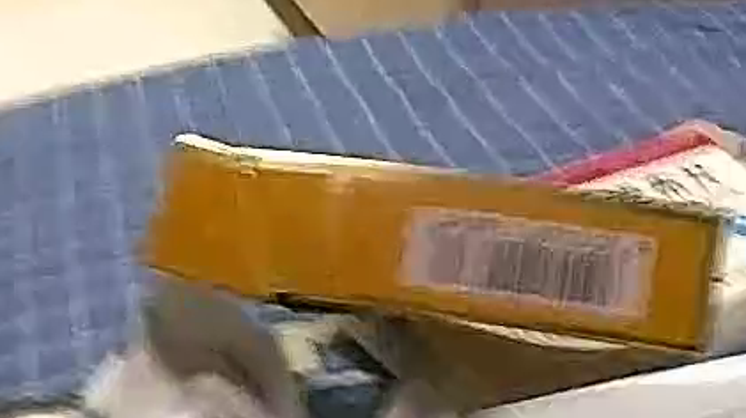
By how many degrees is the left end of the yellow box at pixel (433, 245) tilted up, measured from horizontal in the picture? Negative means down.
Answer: 7
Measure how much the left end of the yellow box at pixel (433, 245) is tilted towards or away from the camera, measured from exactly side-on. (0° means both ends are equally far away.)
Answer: 16° away from the camera
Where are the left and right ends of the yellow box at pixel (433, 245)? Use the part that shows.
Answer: (147, 216) and (718, 286)
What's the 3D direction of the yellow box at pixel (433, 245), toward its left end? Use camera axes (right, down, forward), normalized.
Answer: [-0.94, -0.11, 0.32]
